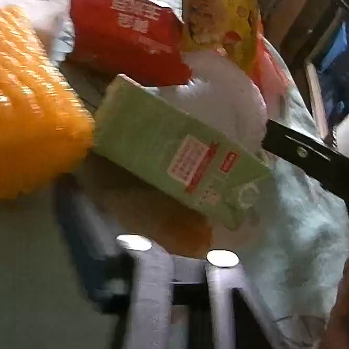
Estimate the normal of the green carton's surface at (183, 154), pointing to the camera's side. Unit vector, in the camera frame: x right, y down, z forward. (0.20, 0.29, -0.94)
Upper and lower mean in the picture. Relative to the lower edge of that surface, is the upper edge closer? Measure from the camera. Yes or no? Yes
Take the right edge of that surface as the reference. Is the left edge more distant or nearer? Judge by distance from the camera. Nearer
